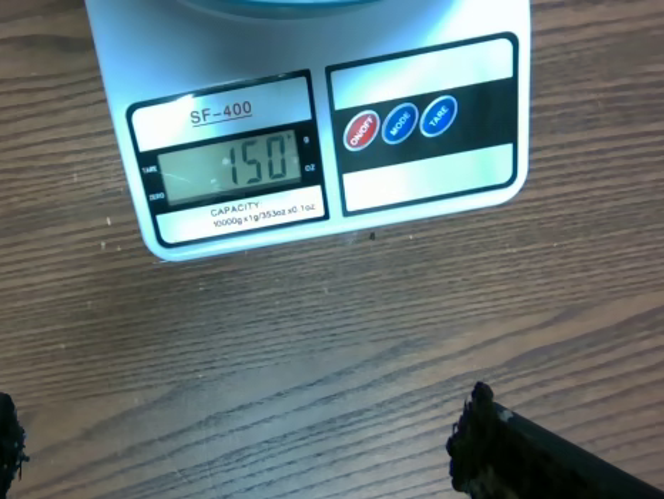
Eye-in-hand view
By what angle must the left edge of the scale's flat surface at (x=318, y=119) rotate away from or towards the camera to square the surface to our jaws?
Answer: Turn it away from the camera by 1°
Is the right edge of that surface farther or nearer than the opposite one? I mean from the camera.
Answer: Farther
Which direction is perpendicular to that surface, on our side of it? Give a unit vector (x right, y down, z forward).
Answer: (0.18, 0.30, -0.94)
